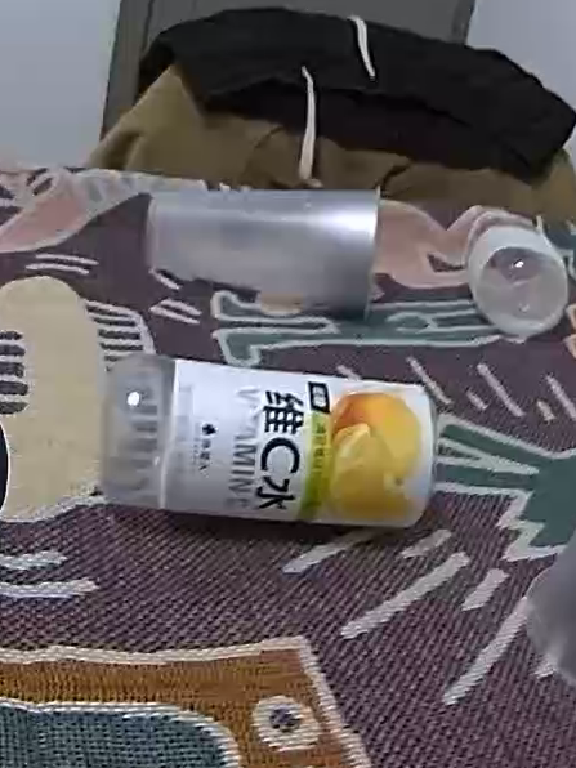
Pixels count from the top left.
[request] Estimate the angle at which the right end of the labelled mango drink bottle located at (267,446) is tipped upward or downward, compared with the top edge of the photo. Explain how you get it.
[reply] Ends: right (433,464); left (103,420)
Result: 8° down
